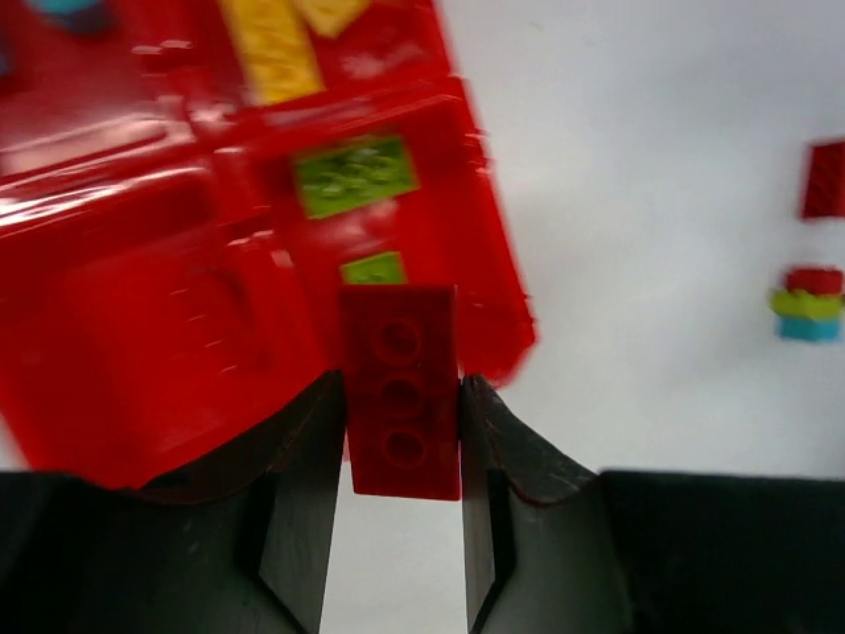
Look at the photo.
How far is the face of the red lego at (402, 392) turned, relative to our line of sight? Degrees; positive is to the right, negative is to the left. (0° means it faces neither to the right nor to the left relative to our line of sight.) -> -12
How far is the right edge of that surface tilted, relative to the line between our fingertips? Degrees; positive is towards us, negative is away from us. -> 10
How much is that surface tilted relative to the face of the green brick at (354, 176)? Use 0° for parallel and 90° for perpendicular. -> 29°
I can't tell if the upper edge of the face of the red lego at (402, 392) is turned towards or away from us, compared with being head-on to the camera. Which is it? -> Towards
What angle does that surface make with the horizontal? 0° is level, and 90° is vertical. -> 29°
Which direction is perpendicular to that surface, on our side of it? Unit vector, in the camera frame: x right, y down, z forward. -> x=-0.17, y=0.17, z=-0.97
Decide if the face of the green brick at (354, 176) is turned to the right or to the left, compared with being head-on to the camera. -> Right
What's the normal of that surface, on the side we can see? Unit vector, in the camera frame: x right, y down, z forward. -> x=0.34, y=0.18, z=-0.92
